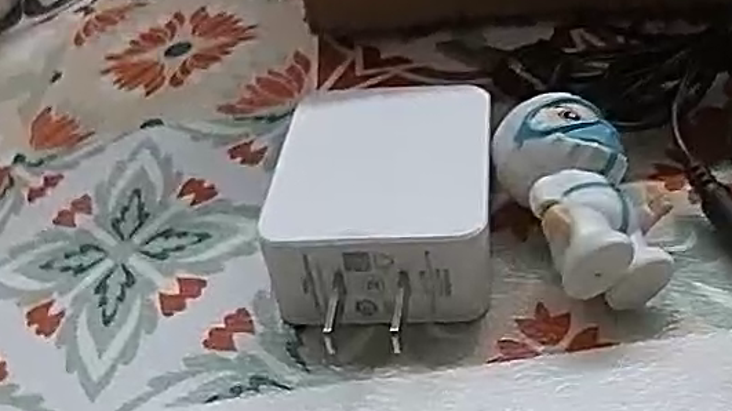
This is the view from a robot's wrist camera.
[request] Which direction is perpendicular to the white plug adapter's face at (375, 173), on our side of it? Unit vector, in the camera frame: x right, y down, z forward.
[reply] (-0.13, -0.76, -0.63)
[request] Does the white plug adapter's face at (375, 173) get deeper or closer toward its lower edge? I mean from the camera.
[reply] Closer.
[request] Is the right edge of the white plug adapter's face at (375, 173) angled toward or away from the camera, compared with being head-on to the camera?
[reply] Toward.
